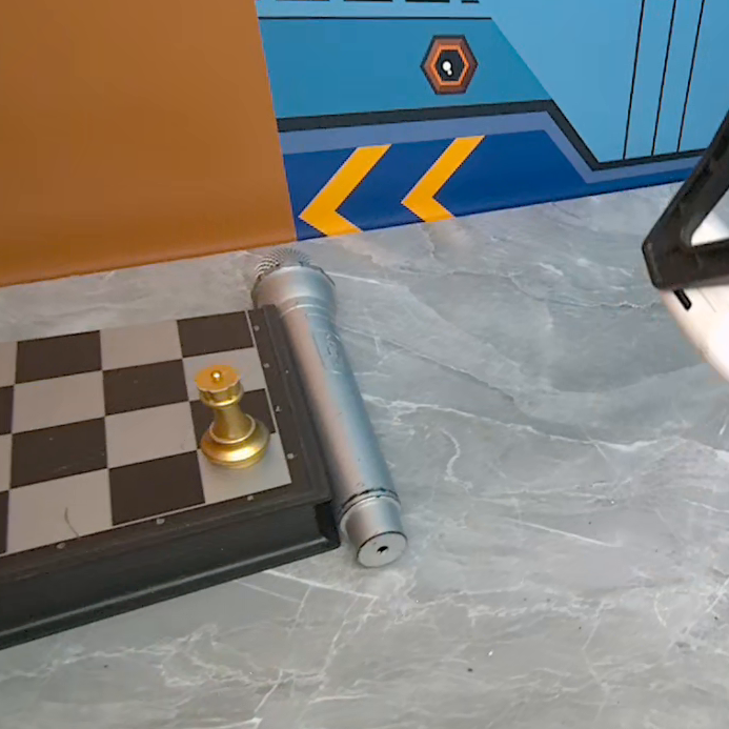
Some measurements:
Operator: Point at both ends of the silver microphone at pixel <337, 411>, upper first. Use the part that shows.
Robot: <284, 248> and <387, 564>
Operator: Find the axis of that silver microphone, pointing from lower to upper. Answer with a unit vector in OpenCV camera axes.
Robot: (-0.23, -0.65, 0.72)
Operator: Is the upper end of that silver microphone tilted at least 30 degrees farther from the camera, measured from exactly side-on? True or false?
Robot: true
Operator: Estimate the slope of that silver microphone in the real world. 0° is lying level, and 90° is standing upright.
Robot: 4 degrees
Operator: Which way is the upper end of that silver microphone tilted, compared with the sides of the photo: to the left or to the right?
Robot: left
